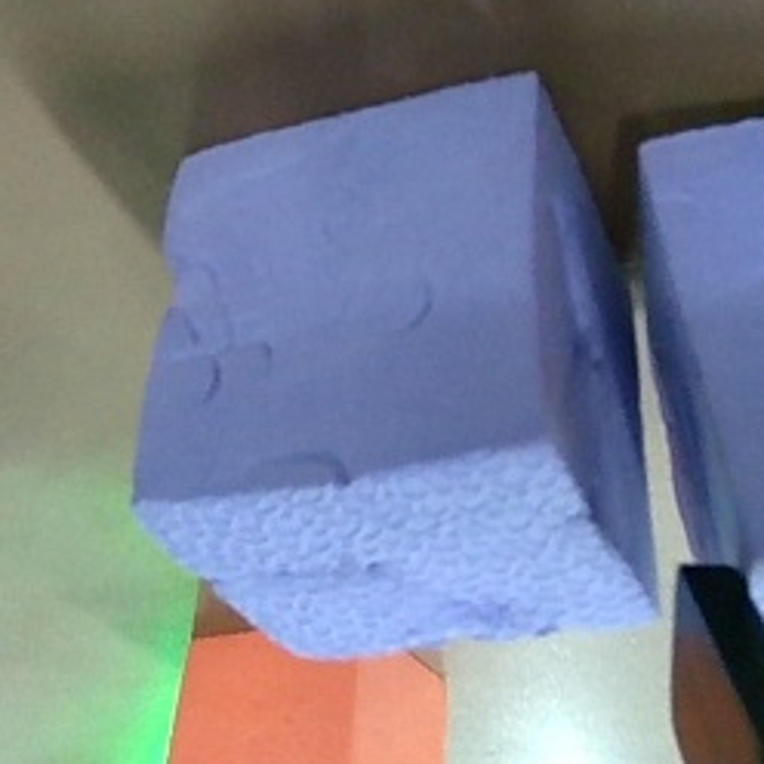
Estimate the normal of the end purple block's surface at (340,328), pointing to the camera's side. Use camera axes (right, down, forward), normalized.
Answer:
[-0.35, -0.45, -0.82]
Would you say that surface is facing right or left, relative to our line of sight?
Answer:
left
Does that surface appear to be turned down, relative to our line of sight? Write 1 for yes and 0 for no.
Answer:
0
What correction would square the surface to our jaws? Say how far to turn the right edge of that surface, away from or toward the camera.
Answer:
turn it 19 degrees away from the camera
